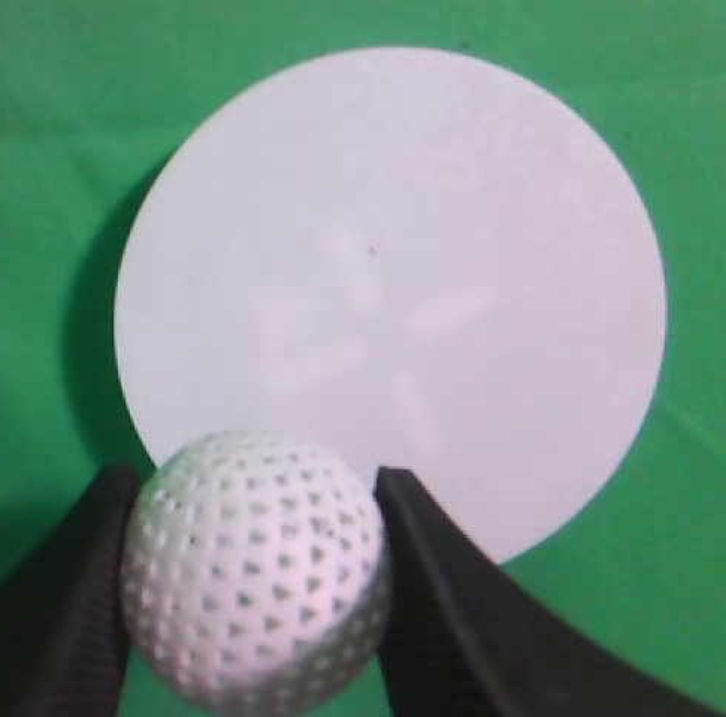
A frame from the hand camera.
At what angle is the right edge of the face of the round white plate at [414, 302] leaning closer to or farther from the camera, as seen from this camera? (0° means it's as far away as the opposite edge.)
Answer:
7 deg farther from the camera
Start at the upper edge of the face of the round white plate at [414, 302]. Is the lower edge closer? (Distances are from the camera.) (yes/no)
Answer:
no
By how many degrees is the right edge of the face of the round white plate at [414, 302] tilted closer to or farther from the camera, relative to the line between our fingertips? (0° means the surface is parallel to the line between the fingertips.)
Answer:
6 deg closer to the camera
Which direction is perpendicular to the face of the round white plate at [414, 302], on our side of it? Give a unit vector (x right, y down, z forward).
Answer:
(0.05, 0.24, -0.97)
